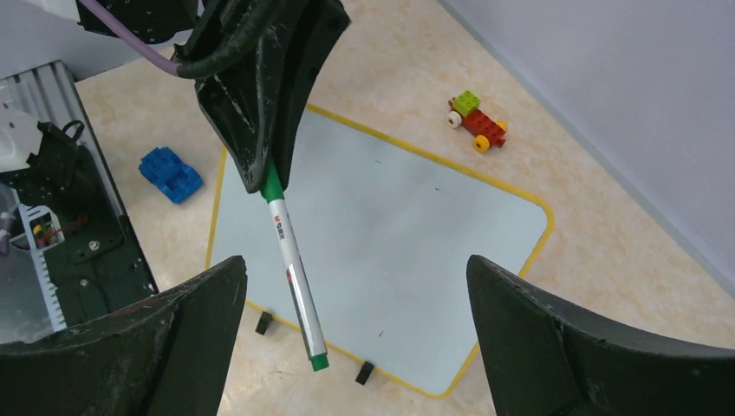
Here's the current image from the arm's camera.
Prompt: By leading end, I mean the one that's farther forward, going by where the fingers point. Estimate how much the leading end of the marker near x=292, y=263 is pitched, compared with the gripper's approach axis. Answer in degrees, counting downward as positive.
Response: -20

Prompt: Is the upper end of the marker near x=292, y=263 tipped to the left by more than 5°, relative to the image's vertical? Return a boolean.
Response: True

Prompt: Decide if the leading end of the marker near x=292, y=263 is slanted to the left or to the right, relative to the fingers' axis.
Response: To the left

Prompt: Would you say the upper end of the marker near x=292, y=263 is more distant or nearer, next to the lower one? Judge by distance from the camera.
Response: More distant

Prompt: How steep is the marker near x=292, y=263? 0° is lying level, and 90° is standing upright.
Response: 3°

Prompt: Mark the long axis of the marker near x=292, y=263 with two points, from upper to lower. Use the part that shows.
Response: x=264, y=162 and x=323, y=369

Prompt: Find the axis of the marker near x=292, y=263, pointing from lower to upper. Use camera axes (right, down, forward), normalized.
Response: [-0.33, -0.89, 0.33]

